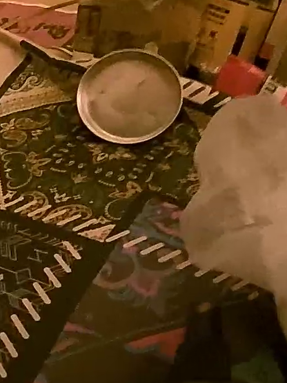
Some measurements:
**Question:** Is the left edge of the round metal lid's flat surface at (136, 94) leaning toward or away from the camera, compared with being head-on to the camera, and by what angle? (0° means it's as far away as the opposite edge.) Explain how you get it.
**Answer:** Normal (right, down, forward): x=0.05, y=-0.07, z=-1.00
Result: 2° toward

